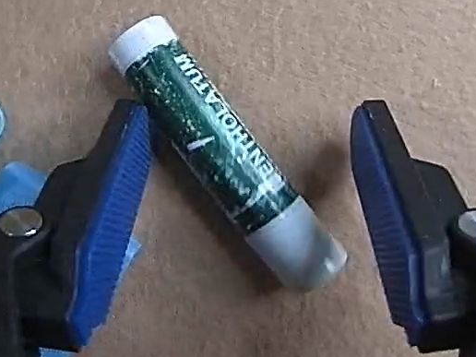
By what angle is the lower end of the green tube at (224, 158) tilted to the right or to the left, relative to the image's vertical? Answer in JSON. {"direction": "right", "degrees": 39}
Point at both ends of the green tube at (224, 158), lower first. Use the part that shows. (328, 282) and (126, 30)
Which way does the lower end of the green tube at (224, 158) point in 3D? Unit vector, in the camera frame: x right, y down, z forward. x=0.62, y=0.78, z=0.02
